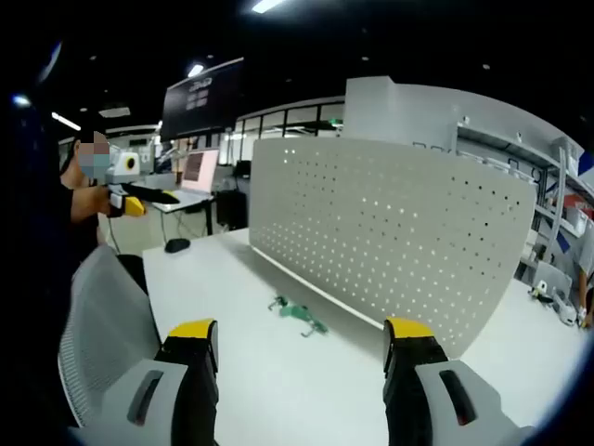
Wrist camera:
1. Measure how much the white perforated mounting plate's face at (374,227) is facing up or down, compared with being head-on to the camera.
Down by 10 degrees.
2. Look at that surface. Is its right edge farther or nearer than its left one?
Nearer.
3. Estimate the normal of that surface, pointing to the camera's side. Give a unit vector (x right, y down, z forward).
[-0.70, 0.15, -0.69]
